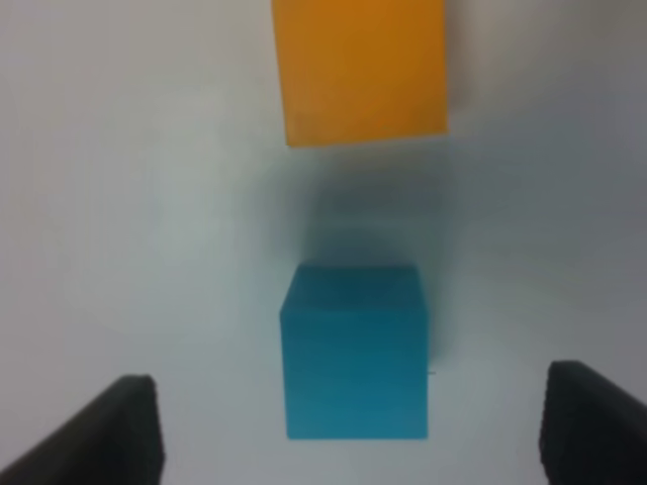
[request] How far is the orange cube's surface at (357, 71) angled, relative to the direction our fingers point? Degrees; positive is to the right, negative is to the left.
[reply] -4
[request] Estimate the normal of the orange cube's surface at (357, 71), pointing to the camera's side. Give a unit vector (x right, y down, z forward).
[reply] (-0.04, 0.25, -0.97)
